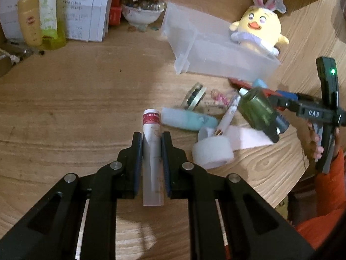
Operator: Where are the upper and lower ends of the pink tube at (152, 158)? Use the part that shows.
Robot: (152, 108) and (153, 206)
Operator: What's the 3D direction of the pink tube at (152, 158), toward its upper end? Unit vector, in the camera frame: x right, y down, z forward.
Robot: x=-0.08, y=-0.89, z=0.45
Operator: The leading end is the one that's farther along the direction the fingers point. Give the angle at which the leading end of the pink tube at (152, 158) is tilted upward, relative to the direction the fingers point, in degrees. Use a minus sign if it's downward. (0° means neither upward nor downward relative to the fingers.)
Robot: 36
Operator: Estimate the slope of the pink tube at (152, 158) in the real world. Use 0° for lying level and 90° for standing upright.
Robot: 3 degrees
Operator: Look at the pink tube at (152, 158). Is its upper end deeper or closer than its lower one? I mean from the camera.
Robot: deeper
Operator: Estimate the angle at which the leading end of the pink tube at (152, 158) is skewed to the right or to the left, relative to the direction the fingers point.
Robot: 1 degree left
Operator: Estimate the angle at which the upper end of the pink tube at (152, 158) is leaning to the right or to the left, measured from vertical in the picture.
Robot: 1 degree left
